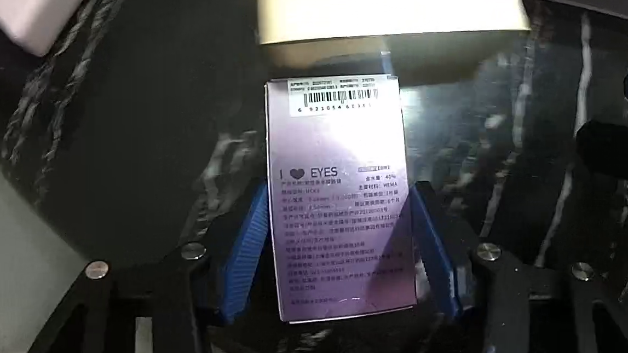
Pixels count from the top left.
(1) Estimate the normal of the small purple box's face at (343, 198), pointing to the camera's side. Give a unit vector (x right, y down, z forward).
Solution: [0.04, -0.03, -1.00]
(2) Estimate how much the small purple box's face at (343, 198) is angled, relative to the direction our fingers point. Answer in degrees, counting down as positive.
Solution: -30
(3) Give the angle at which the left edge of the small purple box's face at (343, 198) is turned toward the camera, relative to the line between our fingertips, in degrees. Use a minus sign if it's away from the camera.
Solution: 5
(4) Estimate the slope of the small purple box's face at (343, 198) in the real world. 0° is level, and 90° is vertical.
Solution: 0°.
